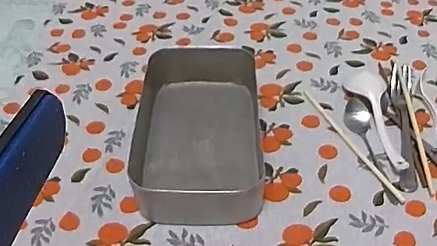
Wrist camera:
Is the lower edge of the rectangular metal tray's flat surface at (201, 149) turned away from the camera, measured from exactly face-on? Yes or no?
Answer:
no
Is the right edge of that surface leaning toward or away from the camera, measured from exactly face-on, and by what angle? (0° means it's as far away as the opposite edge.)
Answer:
toward by 4°
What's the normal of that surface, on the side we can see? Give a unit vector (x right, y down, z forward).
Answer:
[-0.03, -0.70, -0.72]
